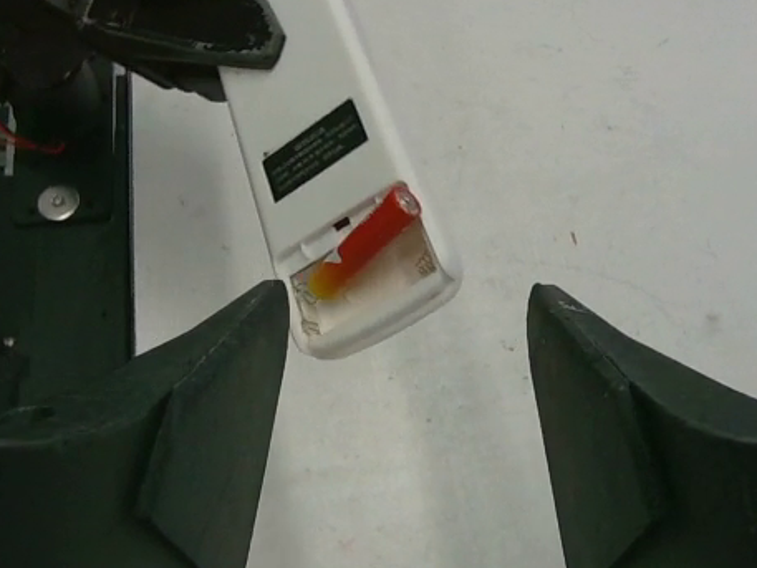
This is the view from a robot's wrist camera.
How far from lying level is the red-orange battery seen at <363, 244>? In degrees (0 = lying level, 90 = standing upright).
49°

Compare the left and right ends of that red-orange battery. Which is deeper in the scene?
Left

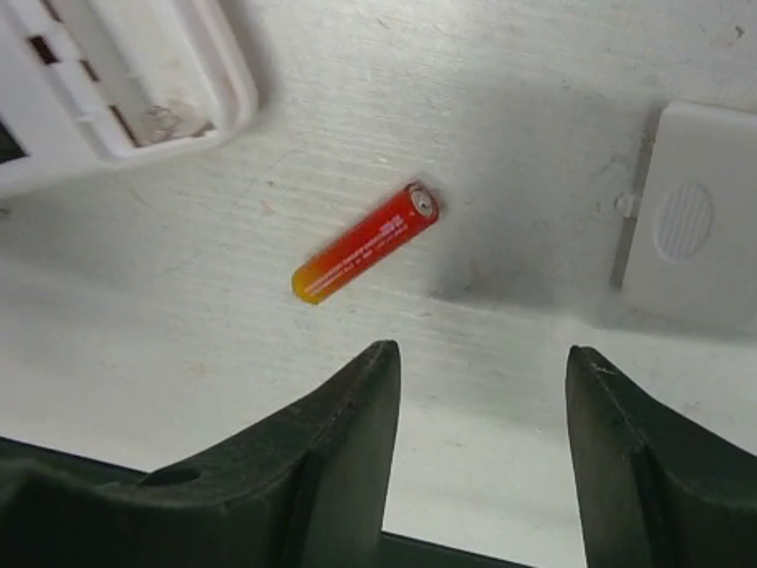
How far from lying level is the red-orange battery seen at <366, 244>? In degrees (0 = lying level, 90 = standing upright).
1°

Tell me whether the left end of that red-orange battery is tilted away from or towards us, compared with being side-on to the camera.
Away

